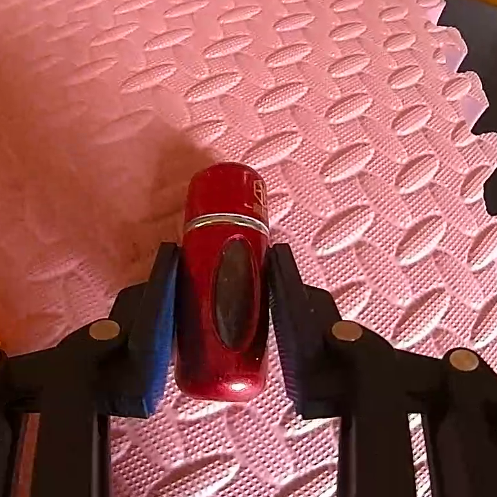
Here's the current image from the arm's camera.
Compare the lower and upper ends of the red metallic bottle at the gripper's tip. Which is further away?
Upper
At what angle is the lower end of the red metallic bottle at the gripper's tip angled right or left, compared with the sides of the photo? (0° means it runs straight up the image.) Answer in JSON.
{"direction": "left", "degrees": 1}
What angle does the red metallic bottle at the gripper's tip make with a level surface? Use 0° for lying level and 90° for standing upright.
3°
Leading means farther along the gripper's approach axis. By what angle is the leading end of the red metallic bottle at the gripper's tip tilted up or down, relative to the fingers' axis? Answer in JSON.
{"direction": "up", "degrees": 41}
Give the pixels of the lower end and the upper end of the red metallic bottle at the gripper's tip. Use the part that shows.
[222, 401] and [224, 163]
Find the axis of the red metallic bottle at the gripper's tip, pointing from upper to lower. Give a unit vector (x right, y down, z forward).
x=0.02, y=0.94, z=-0.34
